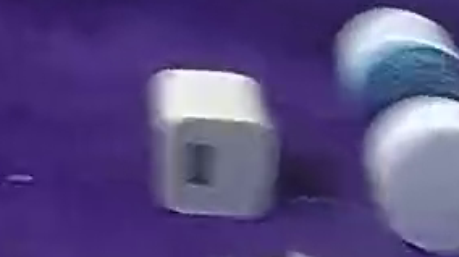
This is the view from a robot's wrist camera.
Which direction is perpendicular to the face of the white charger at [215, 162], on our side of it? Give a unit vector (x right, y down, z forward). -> (0.05, 0.40, -0.92)
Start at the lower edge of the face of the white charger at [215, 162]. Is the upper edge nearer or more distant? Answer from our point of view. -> nearer
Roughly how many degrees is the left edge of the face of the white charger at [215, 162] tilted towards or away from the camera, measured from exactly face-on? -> towards by 2 degrees
